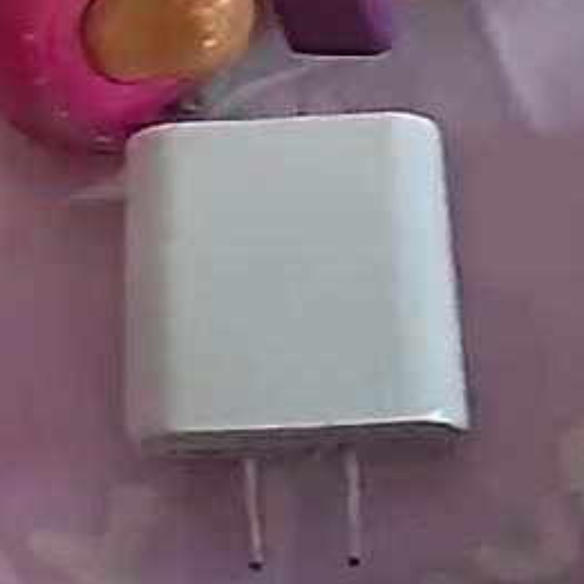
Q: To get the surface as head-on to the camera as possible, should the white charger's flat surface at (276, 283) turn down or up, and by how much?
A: turn it 17 degrees down
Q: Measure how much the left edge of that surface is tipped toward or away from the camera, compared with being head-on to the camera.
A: 2 degrees away from the camera
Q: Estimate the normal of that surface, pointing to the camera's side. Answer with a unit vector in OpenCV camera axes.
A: (-0.02, -0.28, -0.96)
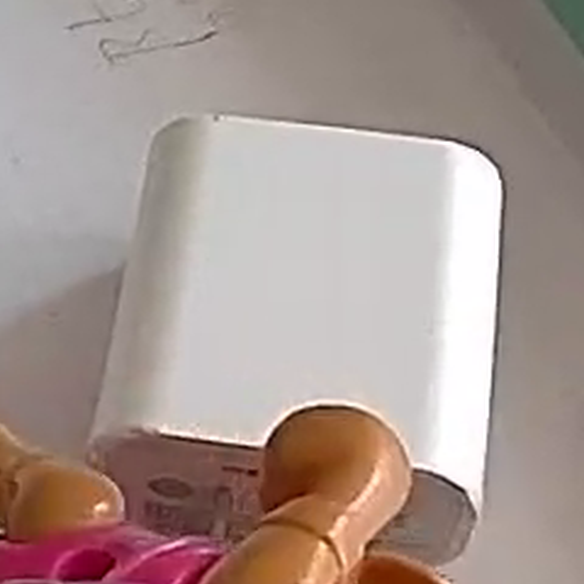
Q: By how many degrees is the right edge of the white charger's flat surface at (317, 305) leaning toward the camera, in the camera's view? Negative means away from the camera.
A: -5
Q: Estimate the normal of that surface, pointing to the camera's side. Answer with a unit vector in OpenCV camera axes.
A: (0.07, -0.51, -0.86)
